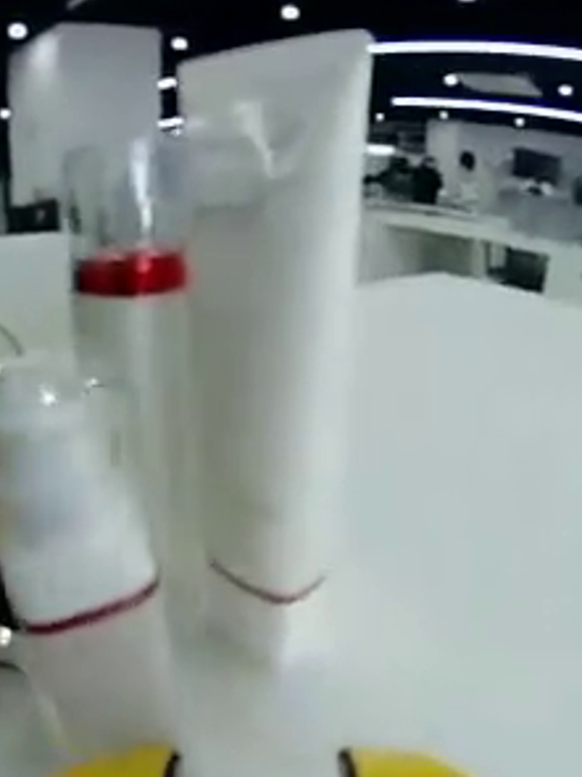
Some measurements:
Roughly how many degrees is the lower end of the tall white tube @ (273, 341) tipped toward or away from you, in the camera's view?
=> 21° away from me
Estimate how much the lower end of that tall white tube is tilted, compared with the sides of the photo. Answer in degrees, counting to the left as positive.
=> 0
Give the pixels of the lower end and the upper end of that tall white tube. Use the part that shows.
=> (271, 662) and (272, 27)
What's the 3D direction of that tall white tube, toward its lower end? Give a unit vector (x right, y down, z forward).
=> (-0.02, 0.94, 0.33)
